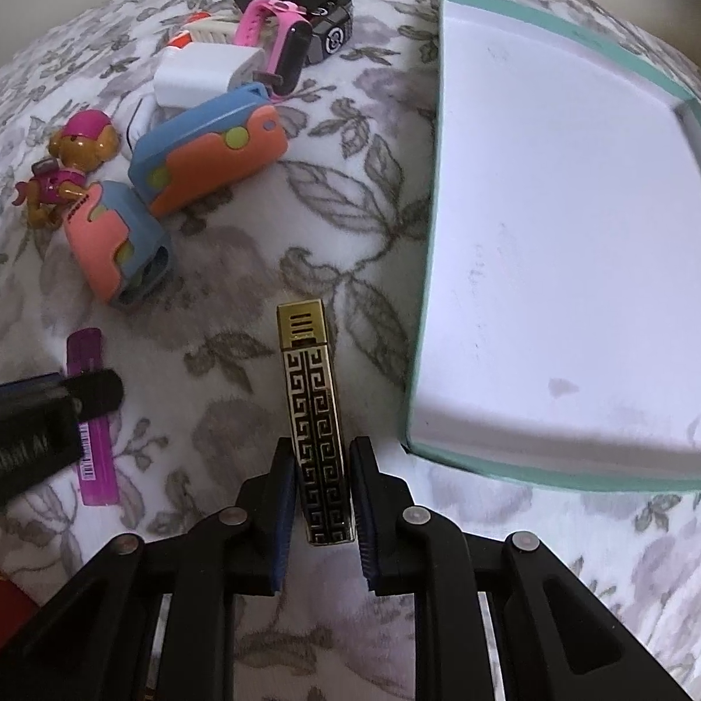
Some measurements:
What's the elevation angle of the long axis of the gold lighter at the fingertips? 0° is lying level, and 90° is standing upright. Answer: 2 deg.
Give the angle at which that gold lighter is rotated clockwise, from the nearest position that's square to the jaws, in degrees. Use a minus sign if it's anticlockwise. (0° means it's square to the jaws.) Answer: -8
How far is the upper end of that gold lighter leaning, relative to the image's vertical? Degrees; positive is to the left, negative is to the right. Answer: 8
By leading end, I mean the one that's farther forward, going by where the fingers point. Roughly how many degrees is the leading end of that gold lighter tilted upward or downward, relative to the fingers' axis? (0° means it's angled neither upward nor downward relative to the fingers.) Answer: 66 deg up.
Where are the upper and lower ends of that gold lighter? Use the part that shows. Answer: (299, 301) and (332, 544)
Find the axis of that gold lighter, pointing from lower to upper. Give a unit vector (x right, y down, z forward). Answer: x=-0.14, y=-0.98, z=0.15
